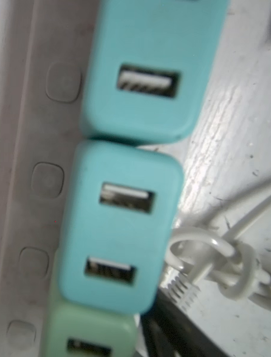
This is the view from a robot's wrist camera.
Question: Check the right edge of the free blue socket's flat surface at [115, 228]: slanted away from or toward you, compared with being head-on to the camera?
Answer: away

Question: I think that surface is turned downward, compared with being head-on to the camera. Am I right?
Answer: yes

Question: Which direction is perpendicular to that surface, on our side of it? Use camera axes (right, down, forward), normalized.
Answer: (0.27, 0.16, -0.95)

